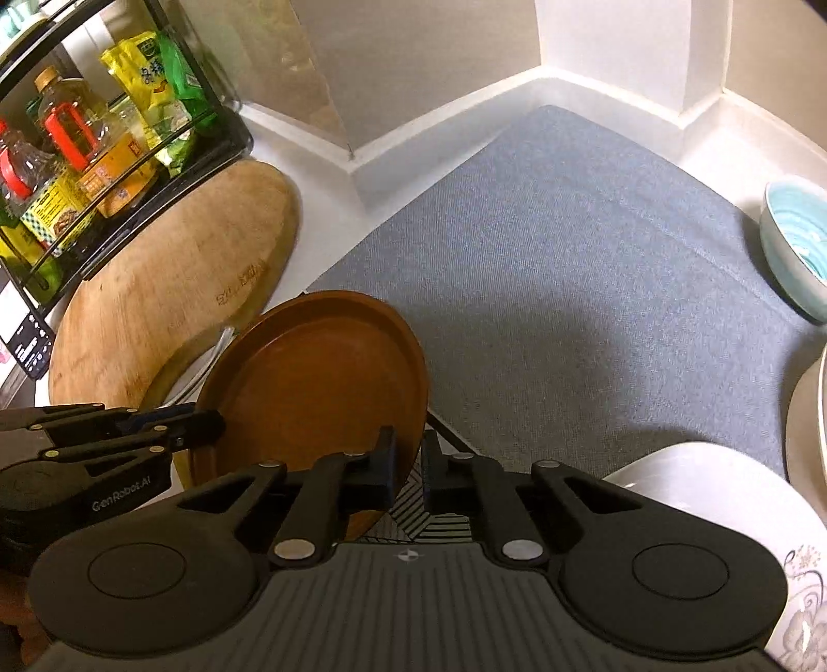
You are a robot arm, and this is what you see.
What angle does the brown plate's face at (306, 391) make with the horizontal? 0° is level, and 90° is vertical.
6°

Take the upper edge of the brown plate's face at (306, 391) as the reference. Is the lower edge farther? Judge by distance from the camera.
nope

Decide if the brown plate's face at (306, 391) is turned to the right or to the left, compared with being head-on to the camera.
left

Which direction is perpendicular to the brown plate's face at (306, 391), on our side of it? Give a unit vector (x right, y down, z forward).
(-0.30, -0.46, -0.84)

